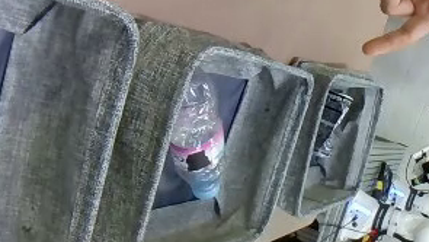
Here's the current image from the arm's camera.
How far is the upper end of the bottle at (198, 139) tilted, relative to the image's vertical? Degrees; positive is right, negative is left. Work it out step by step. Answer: Ends: upper (197, 77); lower (200, 200)
Result: -2
